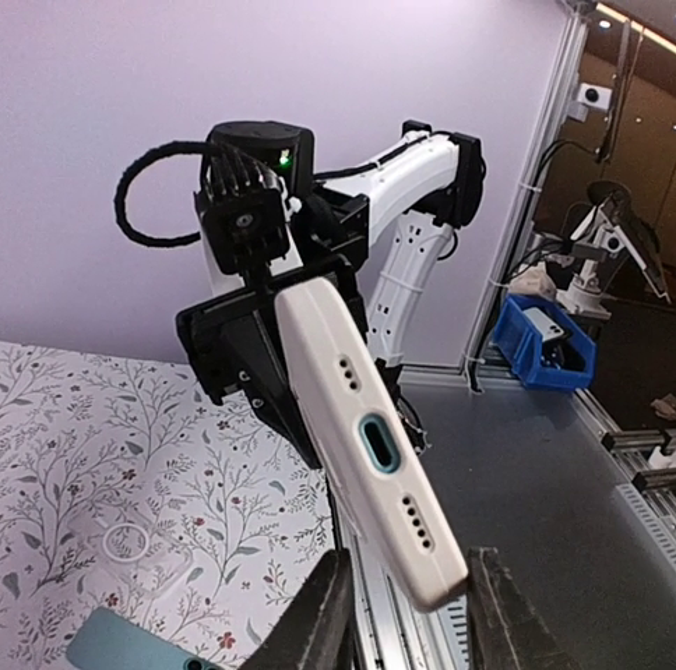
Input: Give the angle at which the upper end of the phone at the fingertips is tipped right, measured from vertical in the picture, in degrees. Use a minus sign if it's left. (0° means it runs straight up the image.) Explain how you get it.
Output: Ends: upper column 296, row 284; lower column 450, row 601
Result: -26
